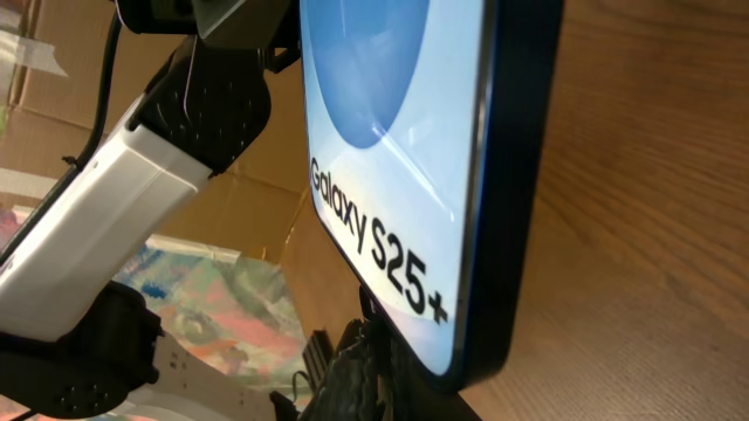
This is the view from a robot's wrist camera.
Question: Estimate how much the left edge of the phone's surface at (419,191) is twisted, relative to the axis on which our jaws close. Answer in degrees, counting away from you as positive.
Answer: 65

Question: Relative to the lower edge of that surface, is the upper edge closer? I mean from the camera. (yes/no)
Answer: yes

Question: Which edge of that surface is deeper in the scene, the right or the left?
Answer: left

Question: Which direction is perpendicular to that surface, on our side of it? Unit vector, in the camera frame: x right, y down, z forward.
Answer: (-0.90, 0.11, -0.42)

